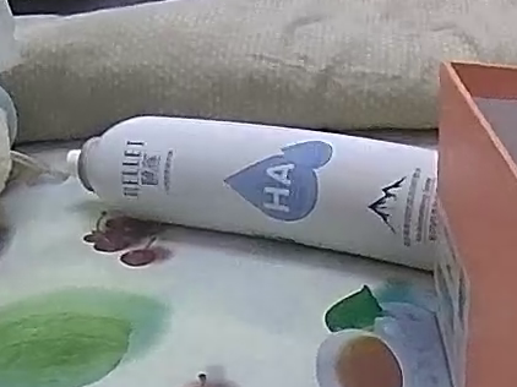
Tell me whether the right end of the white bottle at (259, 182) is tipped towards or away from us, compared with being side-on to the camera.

towards us

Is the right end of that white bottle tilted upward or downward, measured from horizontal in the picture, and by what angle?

8° downward

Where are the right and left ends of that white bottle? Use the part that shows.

(441, 214) and (75, 164)

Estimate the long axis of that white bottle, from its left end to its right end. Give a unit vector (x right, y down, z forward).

[0.90, 0.12, -0.41]

